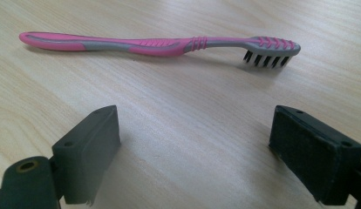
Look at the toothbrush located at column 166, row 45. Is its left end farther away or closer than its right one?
Farther away
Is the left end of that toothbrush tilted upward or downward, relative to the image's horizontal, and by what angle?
2 deg up
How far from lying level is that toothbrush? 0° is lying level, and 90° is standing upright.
4 deg
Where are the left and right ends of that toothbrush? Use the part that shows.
column 20, row 42 and column 300, row 49
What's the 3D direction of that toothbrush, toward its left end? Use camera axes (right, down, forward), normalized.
x=-0.99, y=-0.07, z=0.11
